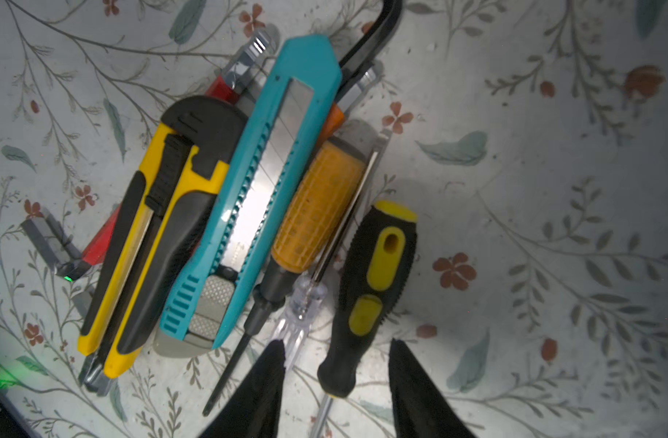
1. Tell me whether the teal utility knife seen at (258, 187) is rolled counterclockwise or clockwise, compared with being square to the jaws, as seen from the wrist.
clockwise
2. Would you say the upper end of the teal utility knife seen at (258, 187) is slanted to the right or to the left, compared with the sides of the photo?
to the right
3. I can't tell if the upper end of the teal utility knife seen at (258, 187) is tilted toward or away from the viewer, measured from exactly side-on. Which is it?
toward the viewer
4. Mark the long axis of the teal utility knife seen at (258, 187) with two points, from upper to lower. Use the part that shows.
(324, 35) and (190, 346)
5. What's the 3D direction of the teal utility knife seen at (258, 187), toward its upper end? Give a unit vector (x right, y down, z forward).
(0.48, -0.83, -0.29)
